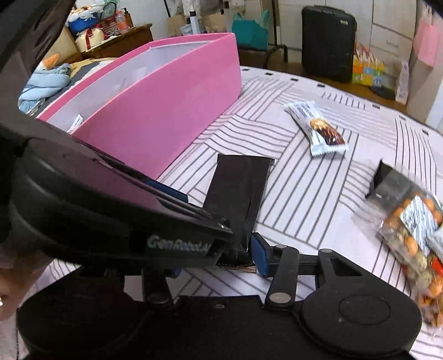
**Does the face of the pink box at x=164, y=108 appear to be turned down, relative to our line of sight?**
Yes

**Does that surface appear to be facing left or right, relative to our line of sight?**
Right

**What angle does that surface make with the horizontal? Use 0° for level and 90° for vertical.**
89°

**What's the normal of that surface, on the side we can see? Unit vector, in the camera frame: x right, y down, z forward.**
(0.83, 0.34, -0.45)

